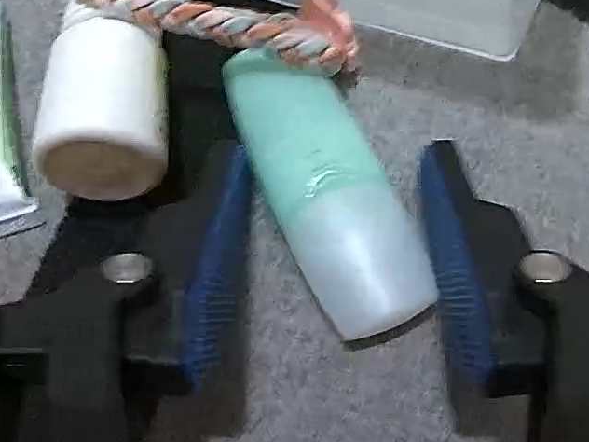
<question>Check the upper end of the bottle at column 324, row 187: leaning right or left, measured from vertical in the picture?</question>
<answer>Left.</answer>
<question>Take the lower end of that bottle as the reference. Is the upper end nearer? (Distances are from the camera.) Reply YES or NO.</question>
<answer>NO</answer>
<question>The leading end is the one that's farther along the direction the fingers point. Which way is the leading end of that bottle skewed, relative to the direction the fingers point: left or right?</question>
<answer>Left.</answer>
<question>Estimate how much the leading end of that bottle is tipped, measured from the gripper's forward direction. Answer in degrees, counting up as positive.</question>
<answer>36</answer>
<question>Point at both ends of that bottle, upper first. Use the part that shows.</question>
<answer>column 254, row 45 and column 398, row 325</answer>
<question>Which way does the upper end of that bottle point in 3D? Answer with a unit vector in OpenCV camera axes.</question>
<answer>[-0.40, -0.86, 0.32]</answer>
